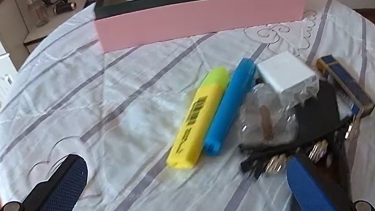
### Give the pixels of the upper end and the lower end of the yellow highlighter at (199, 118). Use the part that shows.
(221, 66) and (176, 169)

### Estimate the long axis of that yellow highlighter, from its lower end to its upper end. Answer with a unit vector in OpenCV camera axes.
[0.36, -0.74, 0.57]

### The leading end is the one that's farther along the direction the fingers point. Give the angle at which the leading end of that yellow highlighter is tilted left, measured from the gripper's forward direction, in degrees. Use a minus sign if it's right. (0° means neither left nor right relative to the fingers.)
-25

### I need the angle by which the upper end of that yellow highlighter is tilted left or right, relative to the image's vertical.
Right by 24°

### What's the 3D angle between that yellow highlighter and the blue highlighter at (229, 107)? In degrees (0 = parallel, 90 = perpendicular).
5°

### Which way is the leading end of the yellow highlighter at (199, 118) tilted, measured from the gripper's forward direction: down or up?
Up

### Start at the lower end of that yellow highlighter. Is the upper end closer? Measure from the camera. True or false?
False

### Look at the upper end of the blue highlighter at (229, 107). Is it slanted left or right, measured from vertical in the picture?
Right

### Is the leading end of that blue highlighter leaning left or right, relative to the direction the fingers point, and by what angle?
Right by 30°

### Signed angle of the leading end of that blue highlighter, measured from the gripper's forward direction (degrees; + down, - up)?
-31

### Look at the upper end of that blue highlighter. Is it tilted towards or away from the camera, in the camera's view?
Away

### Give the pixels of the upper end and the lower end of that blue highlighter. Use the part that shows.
(250, 59) and (206, 154)

